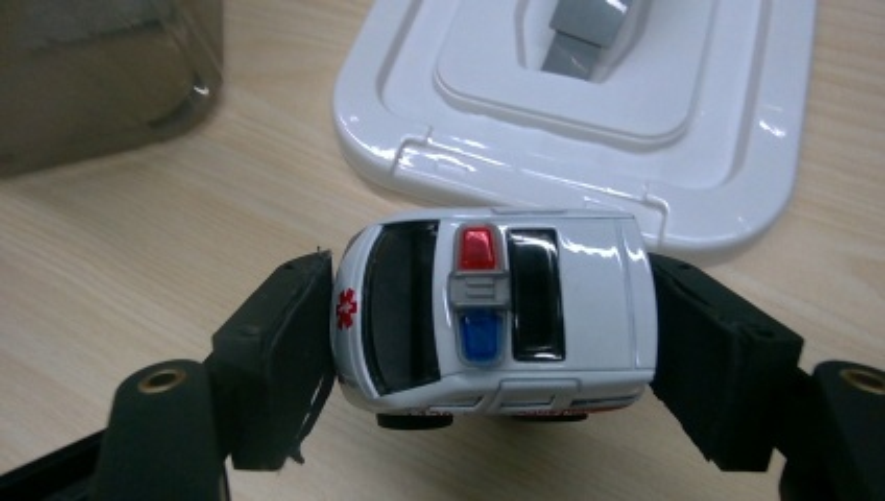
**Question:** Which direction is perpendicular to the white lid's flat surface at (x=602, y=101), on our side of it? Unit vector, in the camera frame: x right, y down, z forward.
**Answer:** x=-0.06, y=-0.41, z=-0.91

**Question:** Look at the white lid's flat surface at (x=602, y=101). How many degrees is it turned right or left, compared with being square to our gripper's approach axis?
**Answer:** 5° left

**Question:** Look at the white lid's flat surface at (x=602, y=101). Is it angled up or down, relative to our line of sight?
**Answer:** up

